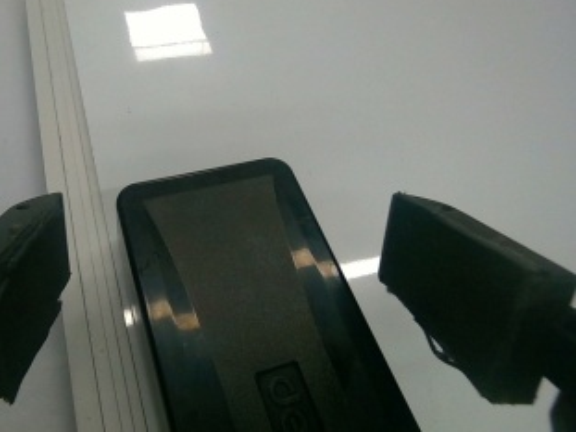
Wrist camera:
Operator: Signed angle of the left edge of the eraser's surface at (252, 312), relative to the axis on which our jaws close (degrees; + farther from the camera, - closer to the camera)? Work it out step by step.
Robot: Normal (right, down, forward): (0.27, -0.48, -0.83)
Line between the fingertips: (0.97, 0.00, 0.25)
Result: -3
